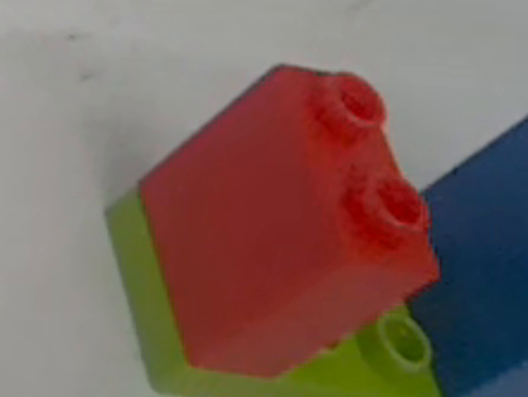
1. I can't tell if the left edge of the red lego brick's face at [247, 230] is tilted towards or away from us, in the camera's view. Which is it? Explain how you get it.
Normal (right, down, forward): (-0.77, -0.06, -0.64)
Result: away
